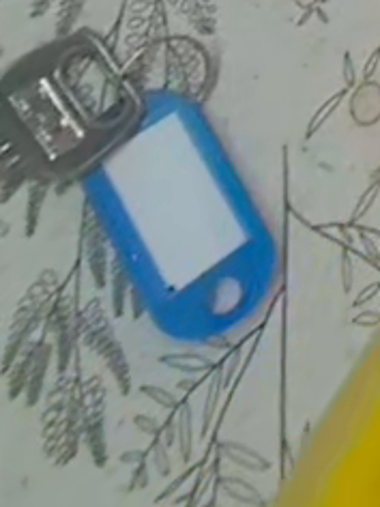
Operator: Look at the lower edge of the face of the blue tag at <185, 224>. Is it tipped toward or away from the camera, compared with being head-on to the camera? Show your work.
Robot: Normal (right, down, forward): (0.27, -0.19, -0.94)
Result: Toward.
